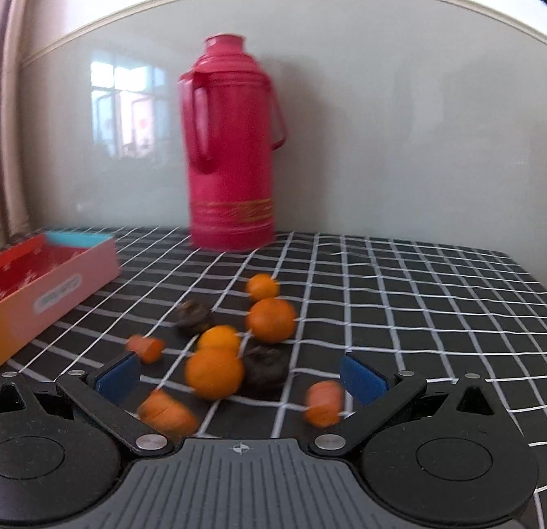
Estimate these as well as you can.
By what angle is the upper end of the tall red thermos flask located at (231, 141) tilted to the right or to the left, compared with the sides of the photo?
1° right

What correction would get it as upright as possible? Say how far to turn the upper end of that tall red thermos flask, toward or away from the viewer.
0°

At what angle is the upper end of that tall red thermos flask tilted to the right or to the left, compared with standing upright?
3° right

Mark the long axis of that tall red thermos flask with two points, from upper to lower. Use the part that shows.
(232, 34) and (230, 251)

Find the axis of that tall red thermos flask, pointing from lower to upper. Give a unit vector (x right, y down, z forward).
x=0.06, y=-0.93, z=-0.37

